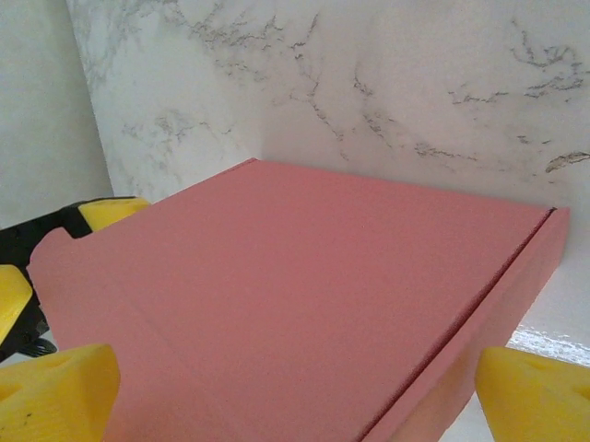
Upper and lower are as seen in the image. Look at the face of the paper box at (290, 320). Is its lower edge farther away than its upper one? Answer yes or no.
No.

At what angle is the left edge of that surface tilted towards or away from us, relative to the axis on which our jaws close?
Away by 12 deg.

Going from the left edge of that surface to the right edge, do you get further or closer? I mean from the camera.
Closer.

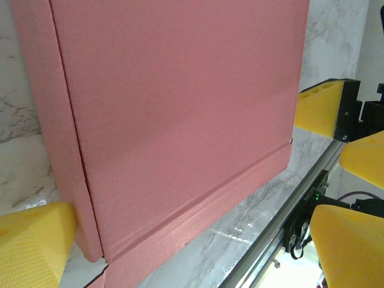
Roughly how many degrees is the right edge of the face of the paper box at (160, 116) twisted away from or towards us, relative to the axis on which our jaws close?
Away by 45 deg.

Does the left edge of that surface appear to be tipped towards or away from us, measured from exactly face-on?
Towards.

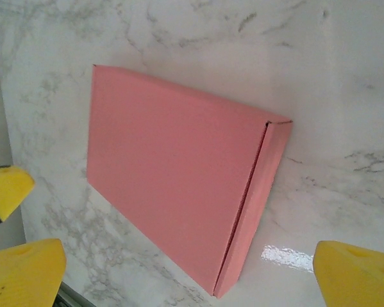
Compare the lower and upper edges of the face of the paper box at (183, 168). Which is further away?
Lower.

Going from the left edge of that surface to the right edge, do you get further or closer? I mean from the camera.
Closer.

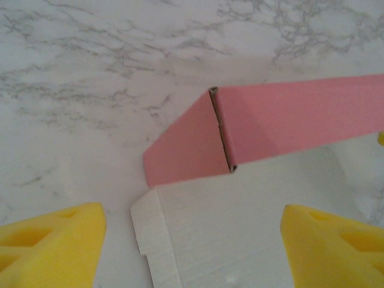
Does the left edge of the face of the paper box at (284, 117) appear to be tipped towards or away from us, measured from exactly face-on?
Towards.

